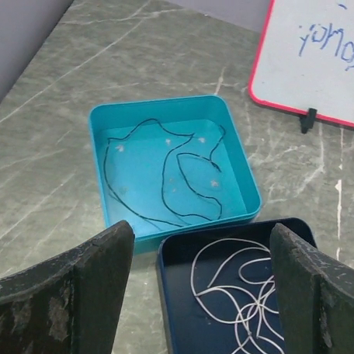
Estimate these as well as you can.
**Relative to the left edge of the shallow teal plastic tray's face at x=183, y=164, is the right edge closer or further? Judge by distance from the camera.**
Further.

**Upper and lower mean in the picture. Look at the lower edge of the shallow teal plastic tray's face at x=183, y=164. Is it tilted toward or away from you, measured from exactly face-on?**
Toward.

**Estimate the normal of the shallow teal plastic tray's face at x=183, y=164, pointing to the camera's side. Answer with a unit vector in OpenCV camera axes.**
x=0.12, y=-0.46, z=-0.88

